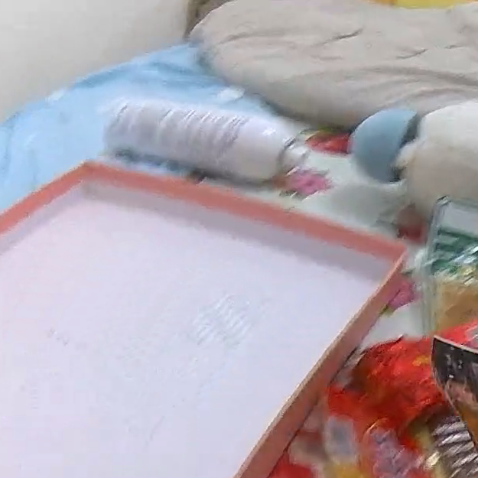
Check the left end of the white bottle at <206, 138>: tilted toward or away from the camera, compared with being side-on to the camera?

away

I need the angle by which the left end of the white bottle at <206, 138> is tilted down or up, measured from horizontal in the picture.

12 degrees up

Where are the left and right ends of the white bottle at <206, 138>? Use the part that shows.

<108, 122> and <304, 162>

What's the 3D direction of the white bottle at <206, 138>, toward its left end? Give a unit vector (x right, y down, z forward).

x=-0.84, y=-0.29, z=0.47

